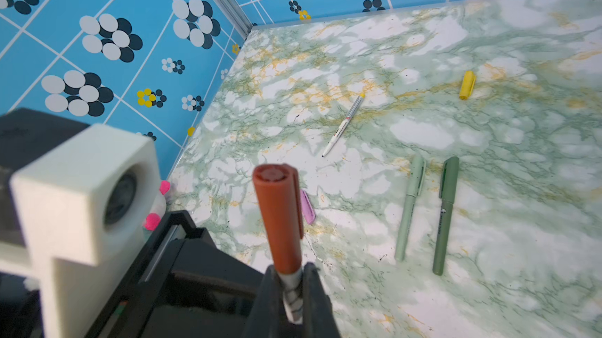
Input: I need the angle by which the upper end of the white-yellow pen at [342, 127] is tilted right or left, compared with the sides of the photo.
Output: Right by 33 deg.
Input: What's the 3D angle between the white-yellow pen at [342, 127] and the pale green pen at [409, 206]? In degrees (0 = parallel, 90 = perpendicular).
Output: 17 deg.
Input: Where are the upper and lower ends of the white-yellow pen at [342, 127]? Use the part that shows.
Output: [363, 95] and [323, 157]
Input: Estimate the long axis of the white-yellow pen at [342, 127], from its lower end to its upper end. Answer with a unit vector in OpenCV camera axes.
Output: x=0.57, y=-0.82, z=0.01
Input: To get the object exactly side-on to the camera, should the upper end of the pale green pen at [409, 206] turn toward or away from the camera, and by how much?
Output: Turn it toward the camera by 10 deg.
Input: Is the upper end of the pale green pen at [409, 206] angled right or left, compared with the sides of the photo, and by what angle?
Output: Right by 13 deg.
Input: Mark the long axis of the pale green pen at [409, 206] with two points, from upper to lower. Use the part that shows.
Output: [421, 154] and [397, 260]
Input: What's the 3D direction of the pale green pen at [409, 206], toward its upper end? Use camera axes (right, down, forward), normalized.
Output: x=0.35, y=-0.92, z=0.17
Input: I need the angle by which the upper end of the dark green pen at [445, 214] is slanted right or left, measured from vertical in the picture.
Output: Right by 7 deg.
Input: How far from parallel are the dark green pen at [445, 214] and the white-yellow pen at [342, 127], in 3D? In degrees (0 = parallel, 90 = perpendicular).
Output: 20 deg.
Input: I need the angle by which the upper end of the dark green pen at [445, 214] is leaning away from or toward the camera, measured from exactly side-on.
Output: Away from the camera by 12 deg.
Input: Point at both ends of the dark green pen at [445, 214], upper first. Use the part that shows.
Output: [453, 156] and [437, 275]
